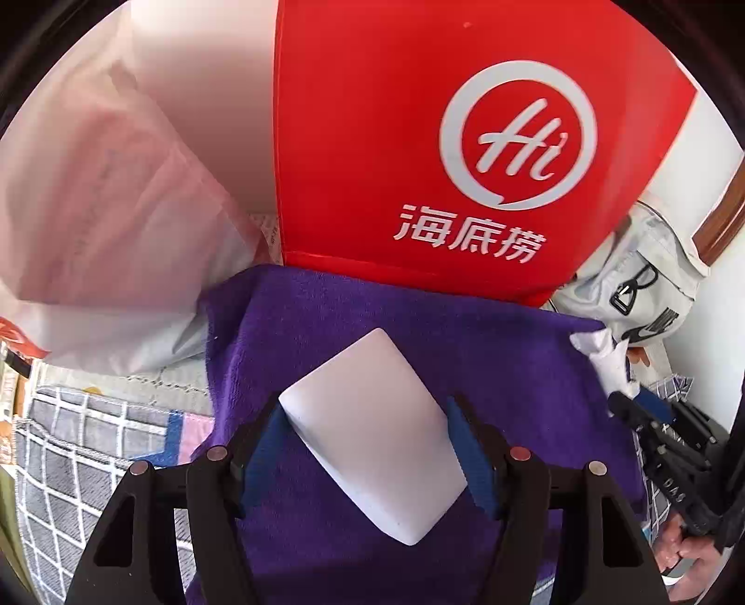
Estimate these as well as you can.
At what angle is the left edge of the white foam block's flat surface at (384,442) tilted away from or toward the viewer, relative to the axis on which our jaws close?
9° toward

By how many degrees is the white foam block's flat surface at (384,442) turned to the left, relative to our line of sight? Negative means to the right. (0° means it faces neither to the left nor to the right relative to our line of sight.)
-13

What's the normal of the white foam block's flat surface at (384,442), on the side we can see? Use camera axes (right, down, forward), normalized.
(0.18, -0.39, -0.90)

